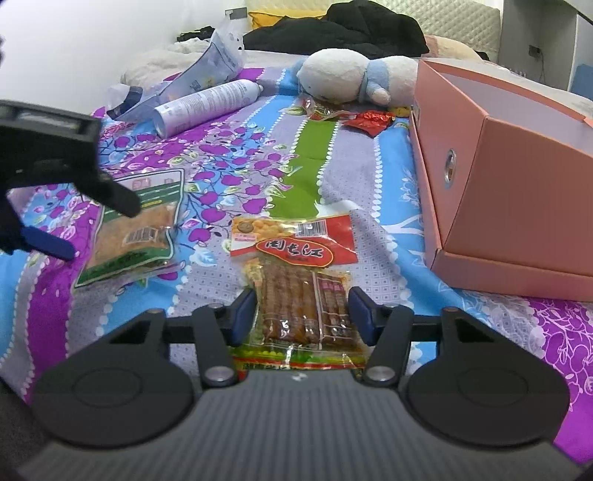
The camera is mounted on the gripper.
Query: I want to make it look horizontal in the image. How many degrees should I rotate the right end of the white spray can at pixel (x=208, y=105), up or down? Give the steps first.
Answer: Ends: right (x=262, y=86); left (x=155, y=127)
Result: turn it down by 21 degrees
